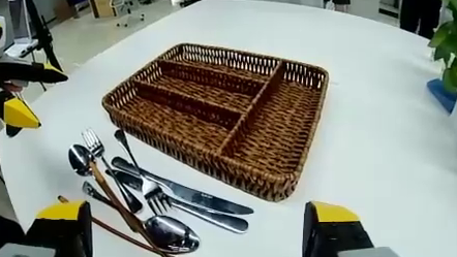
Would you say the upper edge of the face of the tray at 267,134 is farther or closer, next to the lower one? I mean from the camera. Farther.
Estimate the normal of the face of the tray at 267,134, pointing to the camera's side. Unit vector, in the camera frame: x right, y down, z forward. x=-0.07, y=-0.69, z=-0.73
